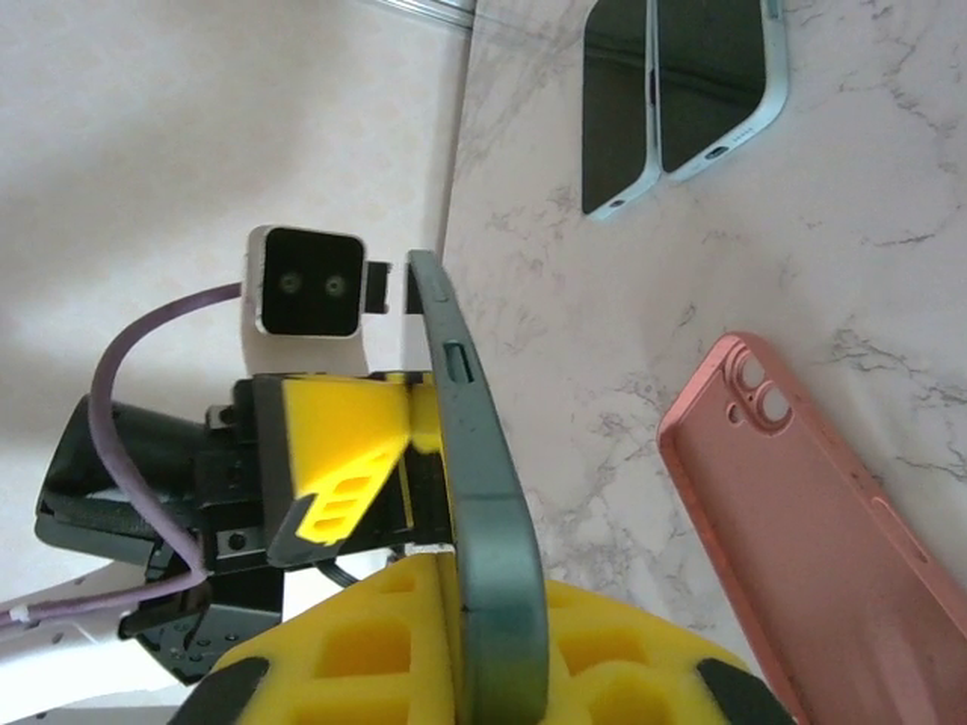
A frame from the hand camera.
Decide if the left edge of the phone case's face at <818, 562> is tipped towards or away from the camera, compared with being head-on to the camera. Away from the camera
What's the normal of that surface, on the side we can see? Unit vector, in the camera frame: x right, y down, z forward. (-0.93, -0.13, -0.34)
